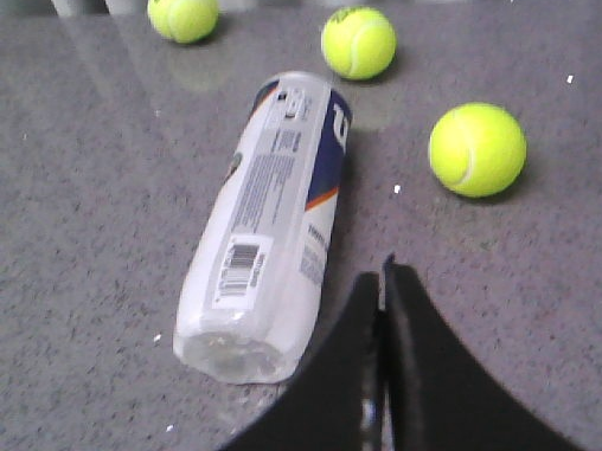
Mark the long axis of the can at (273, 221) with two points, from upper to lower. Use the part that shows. (308, 73) and (233, 383)
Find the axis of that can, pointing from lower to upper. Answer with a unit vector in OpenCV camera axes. [0.14, -0.77, 0.62]
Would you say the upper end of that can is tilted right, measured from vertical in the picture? yes
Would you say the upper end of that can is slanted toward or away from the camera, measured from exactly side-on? away
